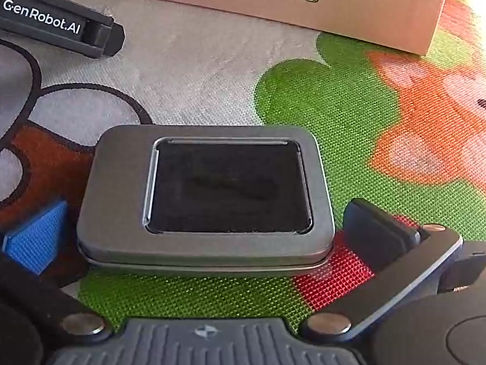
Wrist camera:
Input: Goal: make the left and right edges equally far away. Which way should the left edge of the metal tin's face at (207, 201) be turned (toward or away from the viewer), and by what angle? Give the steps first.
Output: Normal (right, down, forward): [0.08, -0.63, -0.78]
Result: Turn it 2° away from the viewer.
